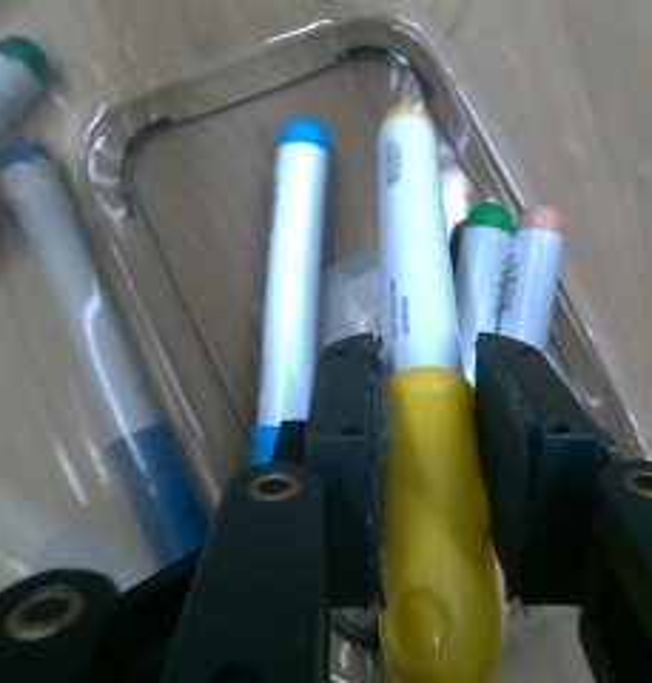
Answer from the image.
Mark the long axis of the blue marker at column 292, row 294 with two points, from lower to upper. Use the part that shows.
column 281, row 464 and column 303, row 118
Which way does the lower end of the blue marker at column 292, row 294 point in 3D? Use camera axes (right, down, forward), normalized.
x=-0.05, y=0.98, z=-0.20
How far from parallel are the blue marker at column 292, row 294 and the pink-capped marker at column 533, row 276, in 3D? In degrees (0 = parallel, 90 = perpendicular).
10°.
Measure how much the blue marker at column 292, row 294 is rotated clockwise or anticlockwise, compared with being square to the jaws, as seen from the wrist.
Clockwise by 2°.
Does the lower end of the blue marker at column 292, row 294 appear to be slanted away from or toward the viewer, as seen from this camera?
Toward the viewer.
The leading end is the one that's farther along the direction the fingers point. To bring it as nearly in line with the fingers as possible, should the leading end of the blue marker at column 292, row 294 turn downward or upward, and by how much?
Turn it downward by 60°.
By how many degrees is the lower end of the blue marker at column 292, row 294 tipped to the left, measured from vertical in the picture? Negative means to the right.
4
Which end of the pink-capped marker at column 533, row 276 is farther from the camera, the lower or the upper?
The upper end.
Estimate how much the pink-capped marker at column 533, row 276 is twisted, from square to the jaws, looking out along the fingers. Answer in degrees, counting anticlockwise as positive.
-11
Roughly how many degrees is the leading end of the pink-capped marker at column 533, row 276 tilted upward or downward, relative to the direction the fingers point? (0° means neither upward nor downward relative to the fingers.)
Upward by 65°.
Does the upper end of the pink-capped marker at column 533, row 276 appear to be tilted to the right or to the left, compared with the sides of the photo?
To the right.
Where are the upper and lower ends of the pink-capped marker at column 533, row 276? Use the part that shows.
column 544, row 205 and column 522, row 345
